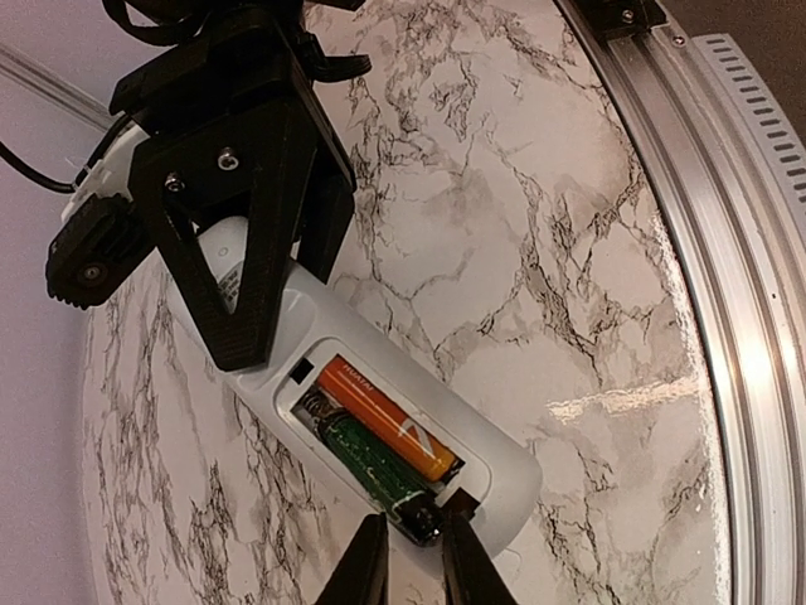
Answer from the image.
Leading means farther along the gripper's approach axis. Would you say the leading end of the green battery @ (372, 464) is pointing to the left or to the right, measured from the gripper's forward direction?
left
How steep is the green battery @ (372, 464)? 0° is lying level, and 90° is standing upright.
5°
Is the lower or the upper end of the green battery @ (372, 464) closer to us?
lower
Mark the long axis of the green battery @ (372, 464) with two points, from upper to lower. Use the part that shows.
(308, 392) and (439, 534)
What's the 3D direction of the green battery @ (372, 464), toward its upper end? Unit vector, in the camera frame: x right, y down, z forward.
[-0.68, -0.61, 0.42]
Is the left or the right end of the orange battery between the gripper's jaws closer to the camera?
right
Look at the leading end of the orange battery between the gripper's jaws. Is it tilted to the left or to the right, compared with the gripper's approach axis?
left
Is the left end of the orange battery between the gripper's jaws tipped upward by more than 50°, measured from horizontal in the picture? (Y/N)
N
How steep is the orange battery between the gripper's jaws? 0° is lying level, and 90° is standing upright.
11°
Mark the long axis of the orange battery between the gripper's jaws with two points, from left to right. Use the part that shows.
(325, 367) and (453, 475)
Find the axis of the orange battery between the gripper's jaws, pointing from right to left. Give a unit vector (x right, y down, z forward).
[-0.76, -0.56, 0.33]
